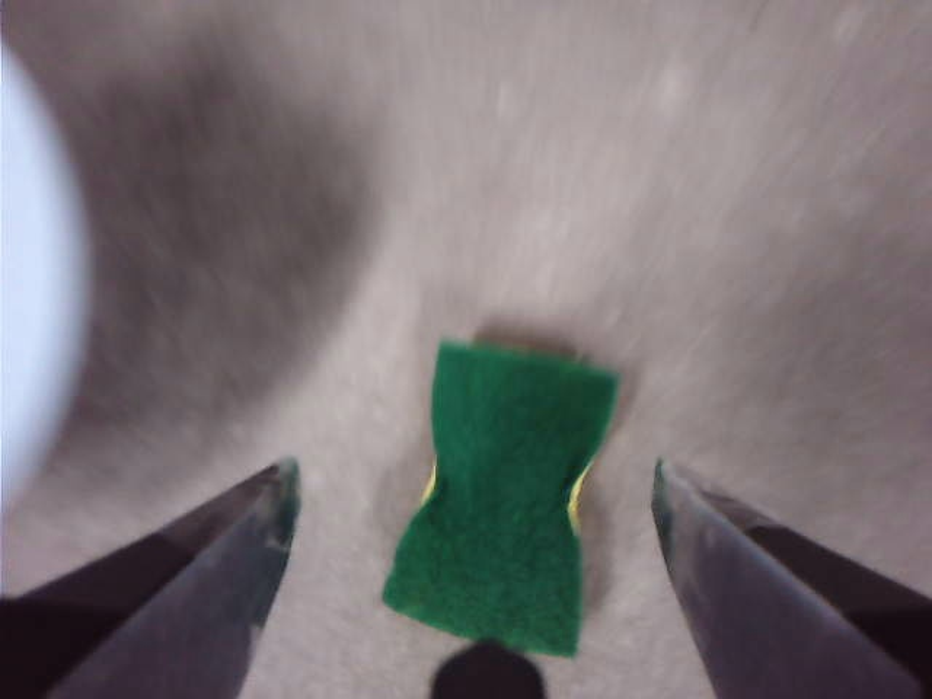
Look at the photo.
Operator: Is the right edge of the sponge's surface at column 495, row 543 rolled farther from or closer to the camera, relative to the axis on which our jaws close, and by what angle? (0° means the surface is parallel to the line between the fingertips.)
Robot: 0 degrees
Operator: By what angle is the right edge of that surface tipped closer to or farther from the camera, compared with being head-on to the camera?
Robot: 2 degrees farther from the camera
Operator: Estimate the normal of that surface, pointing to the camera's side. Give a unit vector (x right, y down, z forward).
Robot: (-0.01, -0.22, -0.98)
